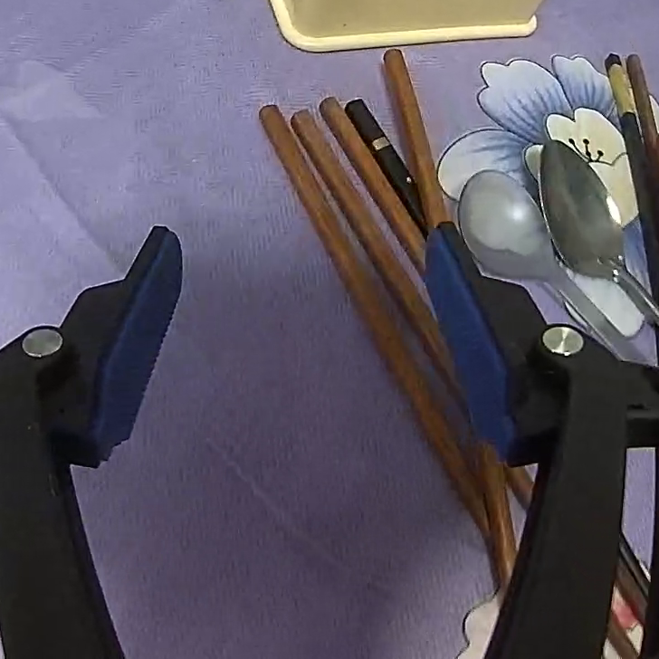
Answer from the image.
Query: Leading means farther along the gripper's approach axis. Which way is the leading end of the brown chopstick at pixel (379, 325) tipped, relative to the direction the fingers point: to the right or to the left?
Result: Left
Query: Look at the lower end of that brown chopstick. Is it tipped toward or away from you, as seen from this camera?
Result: Toward
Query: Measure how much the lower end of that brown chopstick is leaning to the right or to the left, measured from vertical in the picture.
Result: Right by 28 deg
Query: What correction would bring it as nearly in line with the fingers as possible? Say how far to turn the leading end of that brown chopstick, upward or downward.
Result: Turn it down by 38 deg
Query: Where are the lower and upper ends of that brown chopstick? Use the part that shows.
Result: (496, 536) and (265, 106)
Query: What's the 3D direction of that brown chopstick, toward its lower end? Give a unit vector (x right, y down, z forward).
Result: [0.43, 0.89, -0.17]
